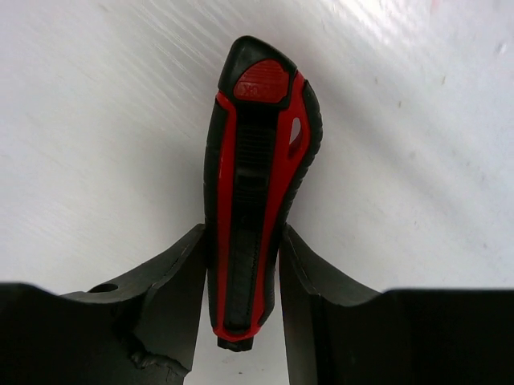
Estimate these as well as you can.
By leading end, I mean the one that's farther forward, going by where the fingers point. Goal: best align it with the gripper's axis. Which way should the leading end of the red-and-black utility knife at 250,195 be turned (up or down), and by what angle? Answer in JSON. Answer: {"turn": "down", "degrees": 68}
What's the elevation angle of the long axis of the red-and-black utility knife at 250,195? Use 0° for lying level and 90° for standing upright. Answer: 2 degrees.
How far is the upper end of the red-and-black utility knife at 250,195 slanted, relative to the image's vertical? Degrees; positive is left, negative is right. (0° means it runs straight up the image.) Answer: -8
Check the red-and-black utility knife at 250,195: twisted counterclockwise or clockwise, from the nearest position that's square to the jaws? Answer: Clockwise.
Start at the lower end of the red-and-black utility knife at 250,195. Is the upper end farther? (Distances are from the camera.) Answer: No.
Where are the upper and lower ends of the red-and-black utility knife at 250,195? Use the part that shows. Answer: 273,40 and 228,350
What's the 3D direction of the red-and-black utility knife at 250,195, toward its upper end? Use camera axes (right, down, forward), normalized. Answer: x=0.14, y=-0.88, z=-0.46
